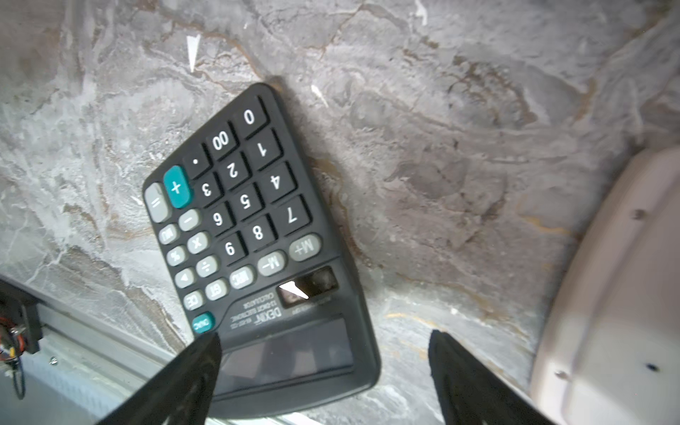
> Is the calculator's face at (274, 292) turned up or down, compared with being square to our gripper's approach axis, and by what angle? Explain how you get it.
Normal (right, down, forward): (-0.26, 0.05, -0.96)
Fingers: (-0.04, -0.46, 0.89)
Result: Up by 24 deg
